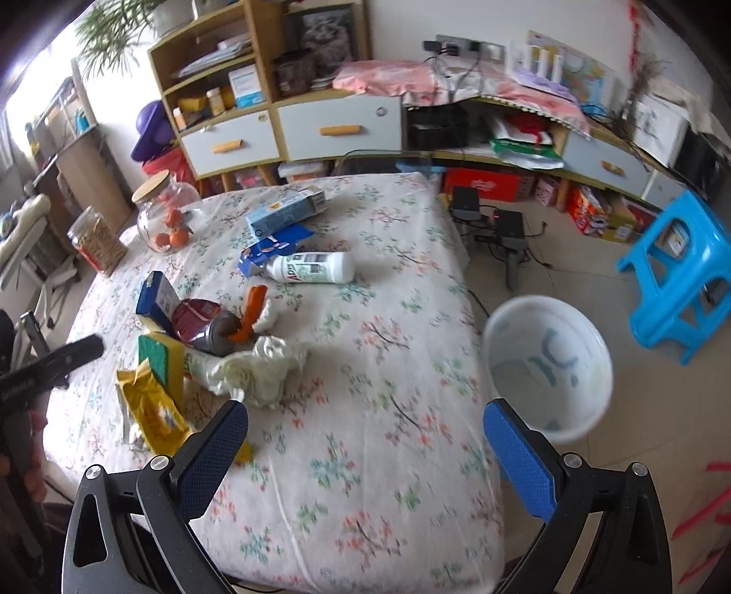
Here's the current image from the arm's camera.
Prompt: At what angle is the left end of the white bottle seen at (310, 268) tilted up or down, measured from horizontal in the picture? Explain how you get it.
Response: Ends: left (266, 270); right (354, 267)
Result: 2° down

